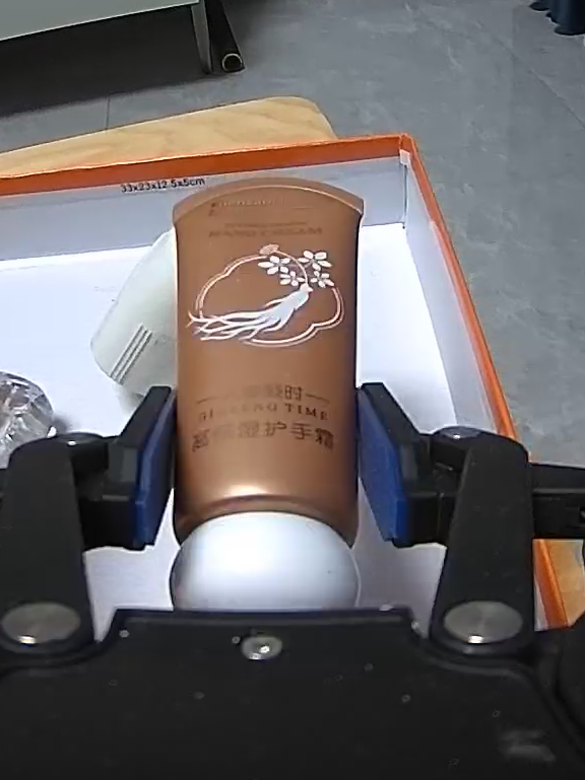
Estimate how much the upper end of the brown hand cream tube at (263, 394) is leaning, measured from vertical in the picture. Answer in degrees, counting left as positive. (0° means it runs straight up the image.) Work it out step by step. Ends: upper (258, 178); lower (268, 609)
Result: 1
